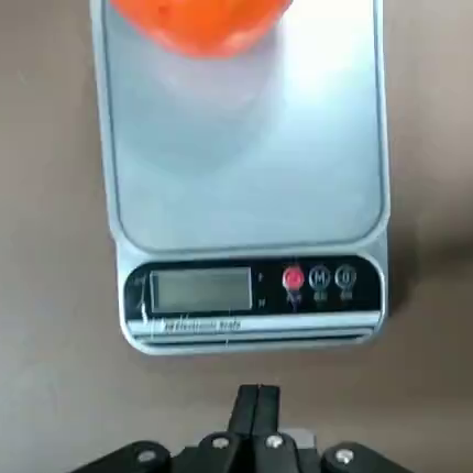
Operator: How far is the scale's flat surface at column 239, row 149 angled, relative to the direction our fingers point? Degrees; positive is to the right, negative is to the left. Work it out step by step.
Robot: Normal (right, down, forward): [-0.04, 0.00, -1.00]
Fingers: [0.13, -0.05, 0.99]
Result: 5
